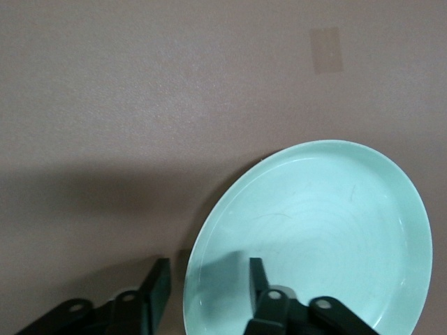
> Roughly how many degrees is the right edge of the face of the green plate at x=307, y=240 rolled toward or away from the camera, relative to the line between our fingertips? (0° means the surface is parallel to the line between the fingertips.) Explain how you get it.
Normal (right, down, forward): x=0.26, y=0.07, z=-0.96
Line between the fingertips: x=1.00, y=-0.02, z=-0.01
Result: 16 degrees away from the camera
